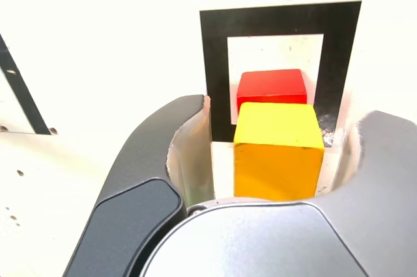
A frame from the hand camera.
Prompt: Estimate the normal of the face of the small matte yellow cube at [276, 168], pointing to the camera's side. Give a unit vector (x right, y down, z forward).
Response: x=-0.19, y=0.54, z=-0.82

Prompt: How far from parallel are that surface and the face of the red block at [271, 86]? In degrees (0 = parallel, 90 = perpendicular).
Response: 87°.

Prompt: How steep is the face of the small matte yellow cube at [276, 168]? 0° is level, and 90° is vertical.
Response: 3°.

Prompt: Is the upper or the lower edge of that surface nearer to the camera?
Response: Upper.

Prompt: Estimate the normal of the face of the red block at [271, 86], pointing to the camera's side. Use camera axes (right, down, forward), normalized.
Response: x=-0.13, y=-0.81, z=-0.57

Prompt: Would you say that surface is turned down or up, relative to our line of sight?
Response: Up.

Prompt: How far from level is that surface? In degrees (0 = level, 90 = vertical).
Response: 89°.

